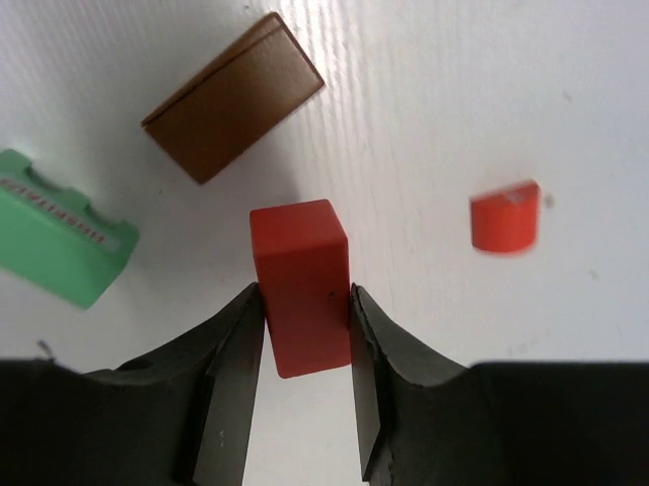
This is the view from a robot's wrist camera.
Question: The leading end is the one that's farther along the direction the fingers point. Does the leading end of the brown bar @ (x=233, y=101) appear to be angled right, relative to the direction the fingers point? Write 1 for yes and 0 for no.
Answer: 1

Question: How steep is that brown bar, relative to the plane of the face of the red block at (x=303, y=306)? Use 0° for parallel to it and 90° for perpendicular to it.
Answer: 3 degrees

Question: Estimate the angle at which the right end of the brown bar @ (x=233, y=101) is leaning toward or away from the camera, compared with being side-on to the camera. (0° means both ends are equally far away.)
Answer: 6 degrees toward the camera

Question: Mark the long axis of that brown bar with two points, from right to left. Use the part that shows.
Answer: (x=299, y=44) and (x=169, y=157)

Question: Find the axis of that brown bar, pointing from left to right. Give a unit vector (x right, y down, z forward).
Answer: [0.79, -0.60, -0.15]

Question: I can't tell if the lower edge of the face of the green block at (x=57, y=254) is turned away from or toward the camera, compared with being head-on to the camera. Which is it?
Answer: away from the camera

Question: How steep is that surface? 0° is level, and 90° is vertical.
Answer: 2 degrees

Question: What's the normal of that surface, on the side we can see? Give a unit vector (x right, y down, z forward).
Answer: [0.21, 0.44, -0.87]

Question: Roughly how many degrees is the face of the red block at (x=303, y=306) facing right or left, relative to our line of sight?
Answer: 10 degrees right

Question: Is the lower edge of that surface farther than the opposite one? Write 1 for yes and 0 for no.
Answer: 1

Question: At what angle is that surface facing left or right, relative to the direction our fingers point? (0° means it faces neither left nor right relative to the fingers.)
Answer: 11 degrees right

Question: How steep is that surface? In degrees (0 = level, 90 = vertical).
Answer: 4 degrees

